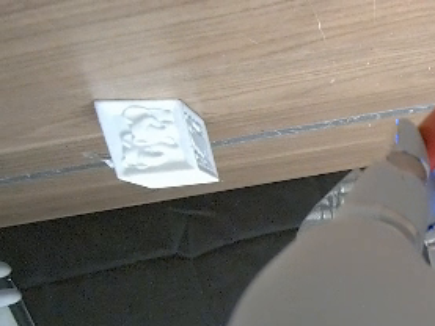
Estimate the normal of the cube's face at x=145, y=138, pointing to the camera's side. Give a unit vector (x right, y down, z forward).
[-0.21, -0.12, -0.97]
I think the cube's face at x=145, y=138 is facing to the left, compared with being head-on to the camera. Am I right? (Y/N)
Y
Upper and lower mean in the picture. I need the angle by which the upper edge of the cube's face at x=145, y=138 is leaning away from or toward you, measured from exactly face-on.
9° away
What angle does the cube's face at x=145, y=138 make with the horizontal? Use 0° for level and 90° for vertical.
87°
